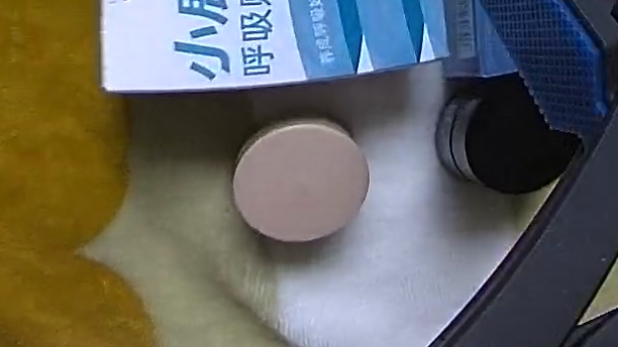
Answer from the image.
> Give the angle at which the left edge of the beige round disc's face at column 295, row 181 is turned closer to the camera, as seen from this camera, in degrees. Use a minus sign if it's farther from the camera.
3
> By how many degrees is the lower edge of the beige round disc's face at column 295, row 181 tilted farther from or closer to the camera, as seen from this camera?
17 degrees farther
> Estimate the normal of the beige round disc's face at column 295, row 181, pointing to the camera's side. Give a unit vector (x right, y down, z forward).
x=0.08, y=0.29, z=-0.96
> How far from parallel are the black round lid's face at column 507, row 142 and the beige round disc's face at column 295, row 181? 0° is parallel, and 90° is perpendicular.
6 degrees
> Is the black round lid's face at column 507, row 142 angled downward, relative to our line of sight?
yep
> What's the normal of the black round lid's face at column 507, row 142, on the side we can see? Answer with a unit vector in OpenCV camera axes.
x=0.04, y=0.19, z=-0.98
